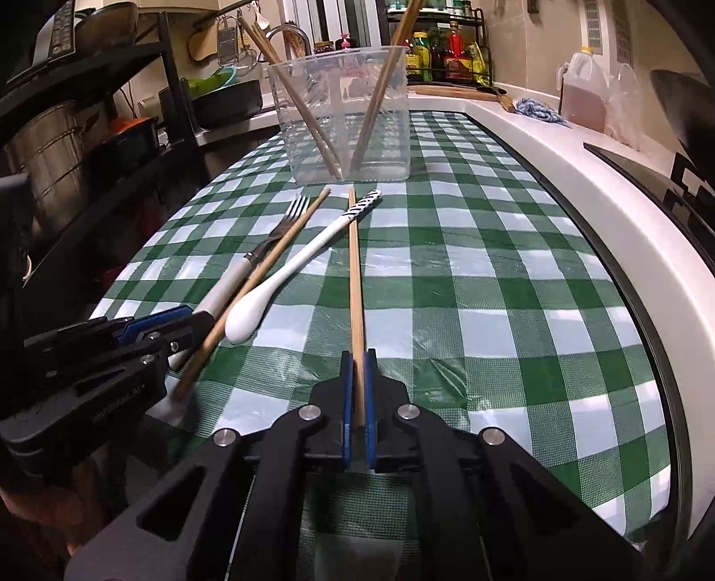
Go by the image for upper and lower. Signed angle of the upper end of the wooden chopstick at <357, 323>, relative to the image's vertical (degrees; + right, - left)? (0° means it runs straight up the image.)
-2
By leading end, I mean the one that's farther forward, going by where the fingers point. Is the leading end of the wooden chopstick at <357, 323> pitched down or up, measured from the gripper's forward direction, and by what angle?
up by 28 degrees
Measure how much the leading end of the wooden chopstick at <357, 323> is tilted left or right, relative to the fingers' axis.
left by 2 degrees
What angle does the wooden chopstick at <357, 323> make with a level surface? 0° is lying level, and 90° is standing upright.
3 degrees
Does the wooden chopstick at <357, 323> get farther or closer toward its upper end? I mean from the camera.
farther
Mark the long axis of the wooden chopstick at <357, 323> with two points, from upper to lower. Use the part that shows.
<353, 220> and <361, 426>
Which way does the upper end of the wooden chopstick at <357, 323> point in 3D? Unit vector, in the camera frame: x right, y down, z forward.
x=-0.03, y=-0.67, z=0.74
